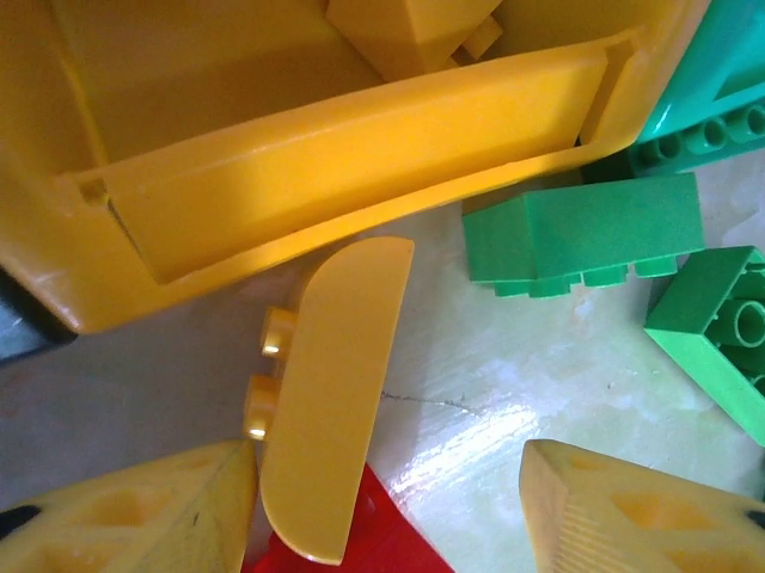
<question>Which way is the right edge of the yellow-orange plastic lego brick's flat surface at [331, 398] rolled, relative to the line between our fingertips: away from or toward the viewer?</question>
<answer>away from the viewer</answer>
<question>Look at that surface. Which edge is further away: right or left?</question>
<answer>the right edge</answer>
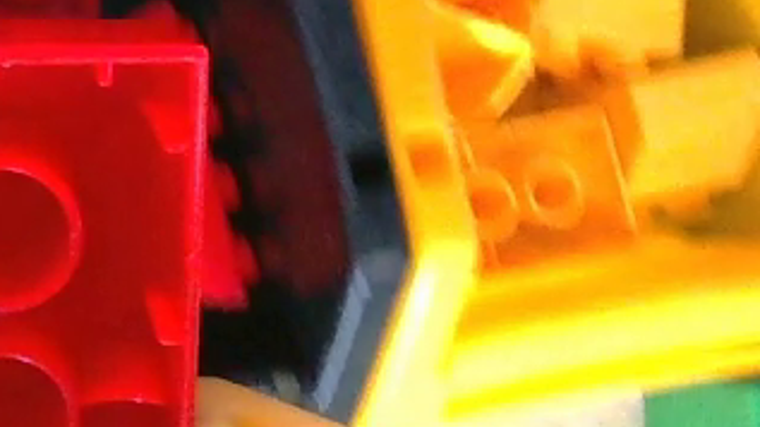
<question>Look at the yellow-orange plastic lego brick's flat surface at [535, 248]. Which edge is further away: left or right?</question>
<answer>the right edge</answer>
